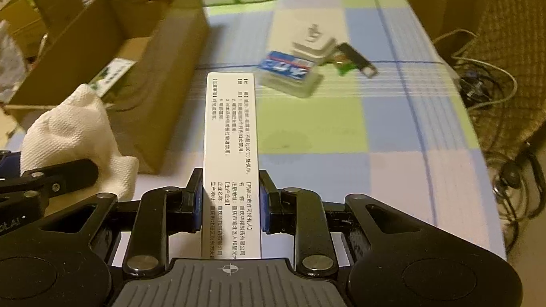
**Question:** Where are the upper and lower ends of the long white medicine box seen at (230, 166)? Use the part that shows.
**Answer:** (231, 72) and (230, 259)

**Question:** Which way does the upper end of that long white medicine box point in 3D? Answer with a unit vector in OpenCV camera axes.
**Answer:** [-0.05, -0.93, 0.35]

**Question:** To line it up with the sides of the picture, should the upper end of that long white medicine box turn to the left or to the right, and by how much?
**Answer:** 0 deg

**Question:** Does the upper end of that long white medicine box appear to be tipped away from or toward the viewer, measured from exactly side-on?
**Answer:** away from the viewer

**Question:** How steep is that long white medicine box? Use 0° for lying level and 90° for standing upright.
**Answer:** 13 deg

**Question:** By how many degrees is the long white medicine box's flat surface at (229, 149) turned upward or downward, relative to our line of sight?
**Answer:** 22 deg upward

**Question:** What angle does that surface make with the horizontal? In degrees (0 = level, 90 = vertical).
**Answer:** 18 deg

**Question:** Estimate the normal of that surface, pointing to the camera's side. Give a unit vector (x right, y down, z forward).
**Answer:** [0.13, -0.37, -0.92]

